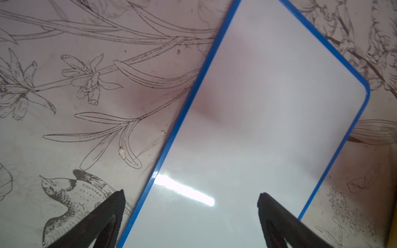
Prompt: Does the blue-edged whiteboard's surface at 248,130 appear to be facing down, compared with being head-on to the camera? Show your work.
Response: Normal (right, down, forward): x=0.25, y=0.19, z=-0.95
Result: yes

